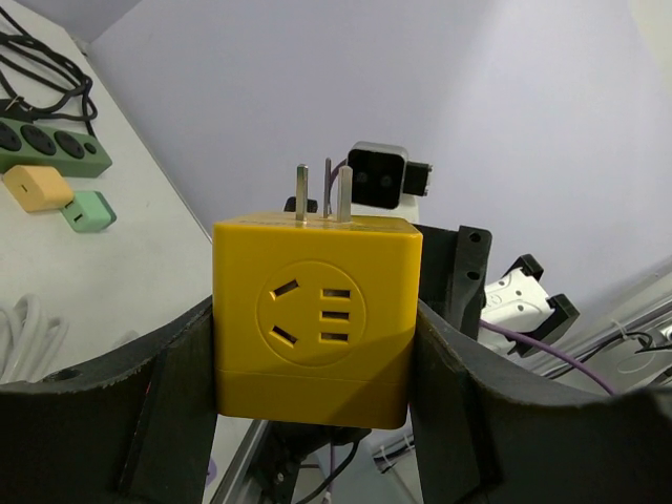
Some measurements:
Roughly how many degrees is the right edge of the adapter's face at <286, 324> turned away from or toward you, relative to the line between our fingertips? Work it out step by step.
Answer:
Normal (right, down, forward): [-0.03, 0.16, -0.99]
Line between the fingertips: [1.00, 0.01, 0.00]
Result: 1 degree toward
